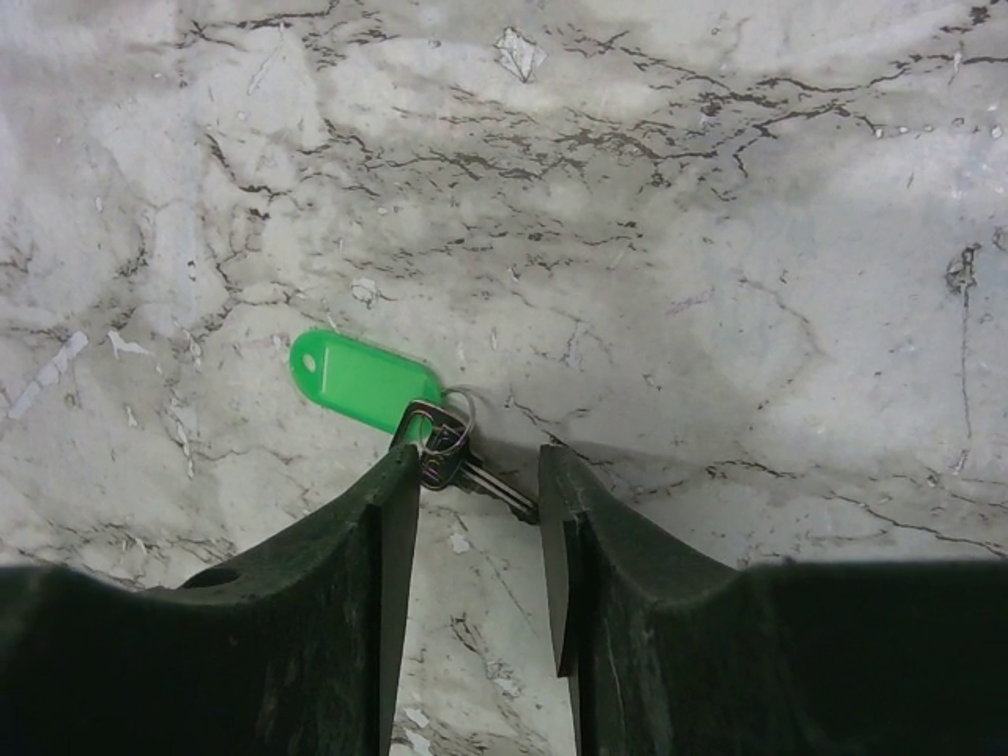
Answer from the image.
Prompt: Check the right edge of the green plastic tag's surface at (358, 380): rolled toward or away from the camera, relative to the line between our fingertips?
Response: Toward.

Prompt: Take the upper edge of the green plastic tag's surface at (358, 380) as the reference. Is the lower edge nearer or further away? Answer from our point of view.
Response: Further away.

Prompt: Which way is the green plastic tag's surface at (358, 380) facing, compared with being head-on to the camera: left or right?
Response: Left.

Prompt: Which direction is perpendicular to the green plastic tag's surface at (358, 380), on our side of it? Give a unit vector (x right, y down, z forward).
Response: x=-0.37, y=0.22, z=-0.90

